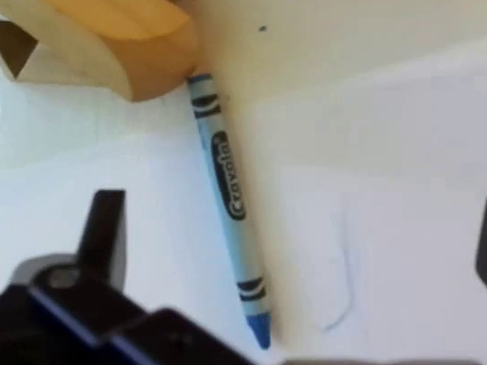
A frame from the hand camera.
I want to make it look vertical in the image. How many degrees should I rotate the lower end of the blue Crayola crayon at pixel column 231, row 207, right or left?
turn it left by 14°

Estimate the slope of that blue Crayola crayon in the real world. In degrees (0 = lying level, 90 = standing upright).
0°

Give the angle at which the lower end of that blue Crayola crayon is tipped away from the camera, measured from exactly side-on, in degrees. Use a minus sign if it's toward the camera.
7

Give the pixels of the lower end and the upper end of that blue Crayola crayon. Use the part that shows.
column 266, row 348 and column 198, row 73

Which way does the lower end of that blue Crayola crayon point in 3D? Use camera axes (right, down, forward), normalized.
x=0.23, y=0.97, z=0.09

